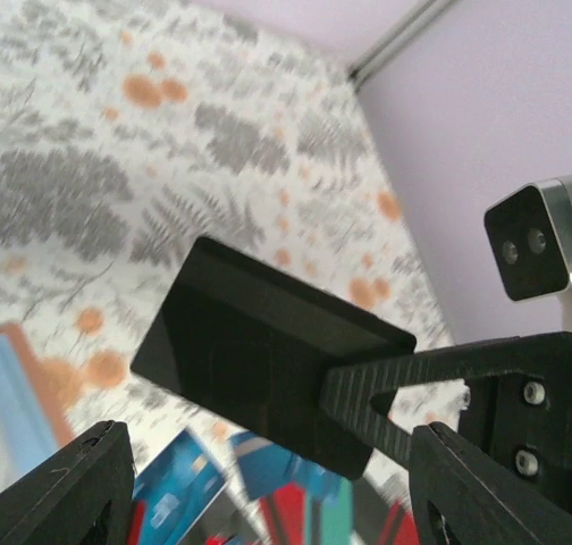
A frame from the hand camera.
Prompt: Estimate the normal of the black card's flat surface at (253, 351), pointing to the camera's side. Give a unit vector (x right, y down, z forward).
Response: (0.13, -0.21, -0.97)

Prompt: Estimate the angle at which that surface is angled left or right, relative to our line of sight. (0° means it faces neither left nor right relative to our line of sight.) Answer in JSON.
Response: {"direction": "right", "degrees": 4}

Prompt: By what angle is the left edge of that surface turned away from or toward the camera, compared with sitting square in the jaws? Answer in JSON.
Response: {"direction": "toward", "degrees": 6}

